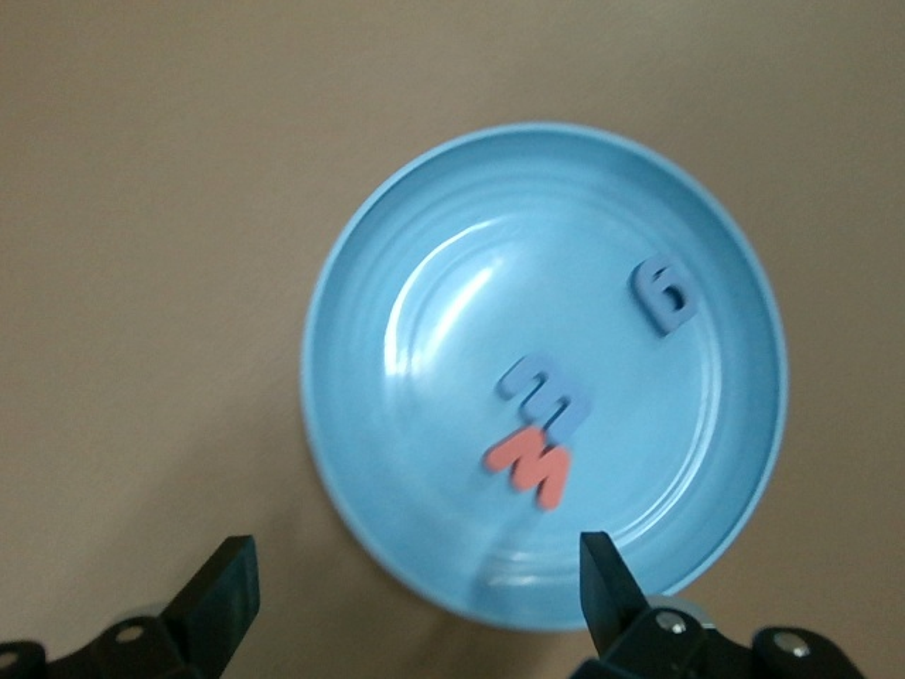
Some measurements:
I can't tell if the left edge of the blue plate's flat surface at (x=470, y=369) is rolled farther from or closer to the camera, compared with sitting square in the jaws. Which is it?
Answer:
closer
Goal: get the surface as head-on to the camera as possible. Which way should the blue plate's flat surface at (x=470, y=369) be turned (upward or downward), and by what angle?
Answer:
turn it down by 4 degrees
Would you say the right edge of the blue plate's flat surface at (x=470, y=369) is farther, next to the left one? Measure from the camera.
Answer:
yep
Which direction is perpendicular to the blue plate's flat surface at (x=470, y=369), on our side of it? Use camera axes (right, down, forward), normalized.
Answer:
x=0.15, y=-0.12, z=-0.98
